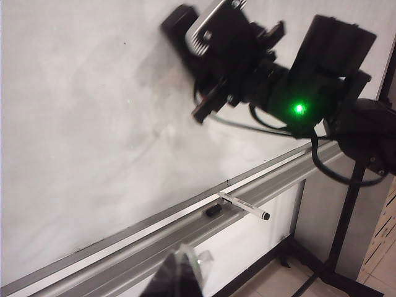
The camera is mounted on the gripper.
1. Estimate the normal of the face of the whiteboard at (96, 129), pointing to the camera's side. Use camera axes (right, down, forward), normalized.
(0.66, 0.38, -0.65)
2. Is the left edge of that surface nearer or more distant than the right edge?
Nearer
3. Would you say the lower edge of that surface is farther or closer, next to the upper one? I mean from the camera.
Farther
